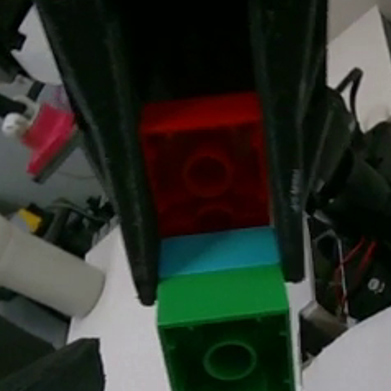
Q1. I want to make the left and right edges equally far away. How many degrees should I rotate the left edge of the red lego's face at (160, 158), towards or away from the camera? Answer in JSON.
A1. {"turn": "towards", "degrees": 3}

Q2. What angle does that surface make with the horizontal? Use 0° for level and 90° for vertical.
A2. 80°.

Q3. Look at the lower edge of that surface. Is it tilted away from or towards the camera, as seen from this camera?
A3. Away.

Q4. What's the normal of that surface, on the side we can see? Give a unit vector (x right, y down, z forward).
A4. [0.00, 0.41, -0.91]

